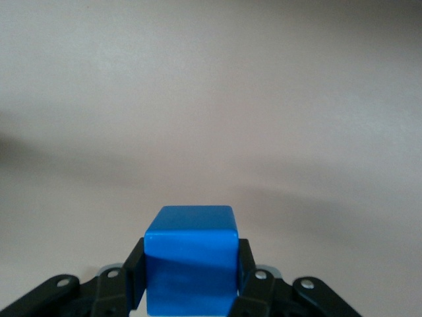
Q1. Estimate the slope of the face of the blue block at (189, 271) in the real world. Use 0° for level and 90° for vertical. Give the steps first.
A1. Normal (right, down, forward): x=0.00, y=0.04, z=-1.00
Up: x=-0.06, y=0.20, z=-0.98
Result: 10 degrees

